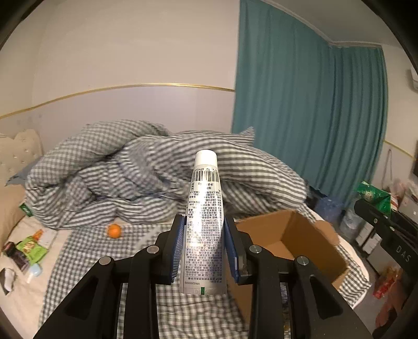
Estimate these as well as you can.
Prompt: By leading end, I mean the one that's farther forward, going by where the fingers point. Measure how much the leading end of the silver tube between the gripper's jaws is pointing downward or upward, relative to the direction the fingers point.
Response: Up by 47°.

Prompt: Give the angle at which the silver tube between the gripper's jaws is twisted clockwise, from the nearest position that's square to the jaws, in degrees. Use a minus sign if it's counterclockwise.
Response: 1

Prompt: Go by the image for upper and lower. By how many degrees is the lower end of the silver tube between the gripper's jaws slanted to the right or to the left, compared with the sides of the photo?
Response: 0°.

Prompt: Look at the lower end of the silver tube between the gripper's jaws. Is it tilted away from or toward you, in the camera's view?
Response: Toward.

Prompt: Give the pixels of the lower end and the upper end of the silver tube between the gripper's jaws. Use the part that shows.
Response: (204, 295) and (204, 149)

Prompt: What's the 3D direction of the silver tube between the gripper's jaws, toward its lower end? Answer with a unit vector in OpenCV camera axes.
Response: x=0.01, y=0.86, z=-0.51

